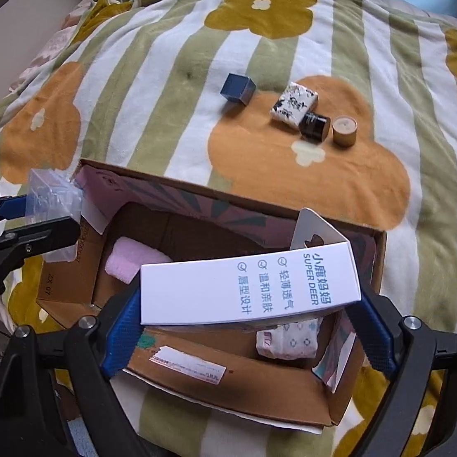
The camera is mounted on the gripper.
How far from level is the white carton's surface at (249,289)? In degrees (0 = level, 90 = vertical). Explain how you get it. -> Normal (right, down, forward): x=-0.13, y=-0.36, z=-0.92
Up: x=-0.22, y=-0.26, z=-0.94
Result: 8 deg
